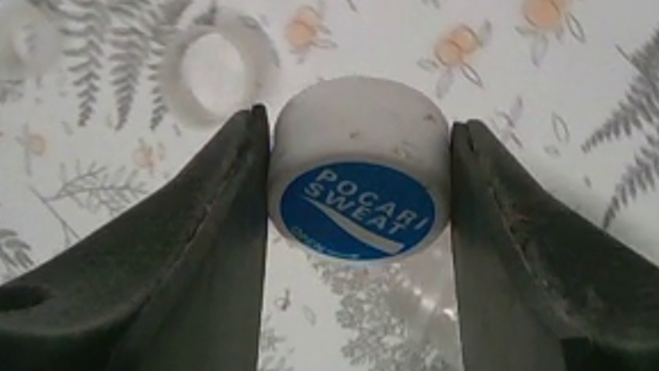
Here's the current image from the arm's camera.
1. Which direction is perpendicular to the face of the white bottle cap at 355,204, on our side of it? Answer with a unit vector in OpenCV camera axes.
x=-0.05, y=0.72, z=-0.69
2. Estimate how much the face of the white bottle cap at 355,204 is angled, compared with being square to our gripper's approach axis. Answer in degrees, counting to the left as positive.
1
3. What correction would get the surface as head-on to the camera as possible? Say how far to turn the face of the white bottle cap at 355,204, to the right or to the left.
turn it 2° to the right
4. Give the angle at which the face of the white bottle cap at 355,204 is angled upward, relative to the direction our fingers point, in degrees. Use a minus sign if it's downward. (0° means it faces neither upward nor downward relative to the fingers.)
14
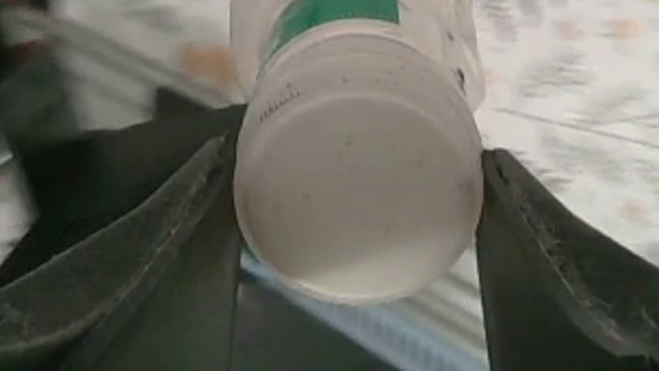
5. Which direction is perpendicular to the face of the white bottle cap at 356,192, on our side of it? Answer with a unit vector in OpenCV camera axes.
x=-0.06, y=0.43, z=-0.90
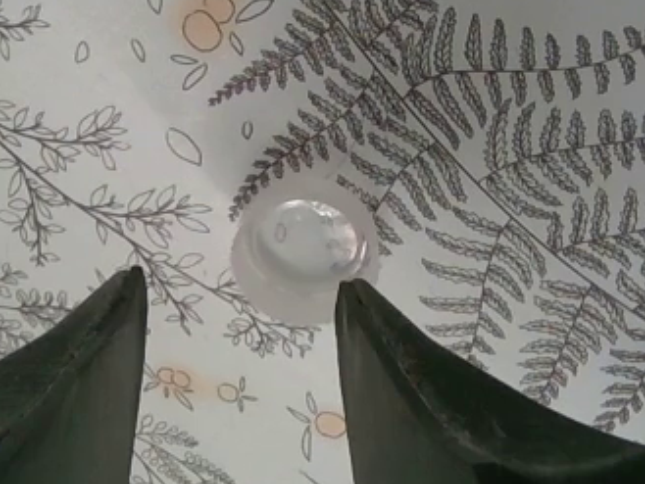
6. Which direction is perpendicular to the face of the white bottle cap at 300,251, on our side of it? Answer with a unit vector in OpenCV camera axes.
x=-0.07, y=0.46, z=-0.88
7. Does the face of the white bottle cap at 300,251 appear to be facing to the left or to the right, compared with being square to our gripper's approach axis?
to the left
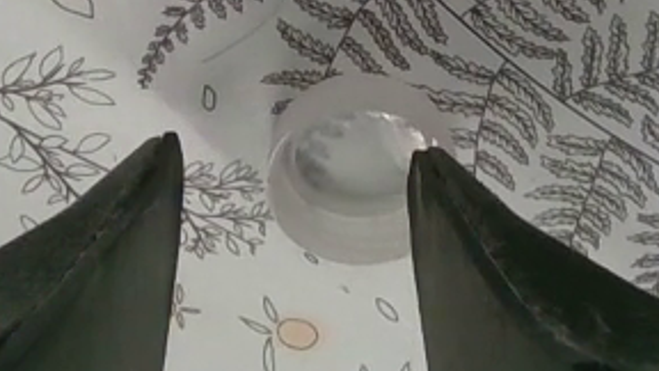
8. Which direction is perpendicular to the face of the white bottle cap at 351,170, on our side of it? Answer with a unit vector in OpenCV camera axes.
x=-0.02, y=0.57, z=-0.82
